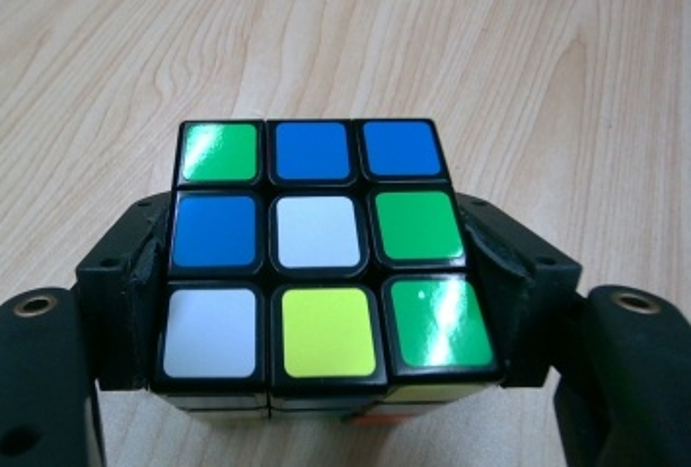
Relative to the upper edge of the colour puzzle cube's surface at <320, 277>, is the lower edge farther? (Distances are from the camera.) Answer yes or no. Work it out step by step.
Normal (right, down, forward): x=0.12, y=-0.49, z=-0.86
Result: no
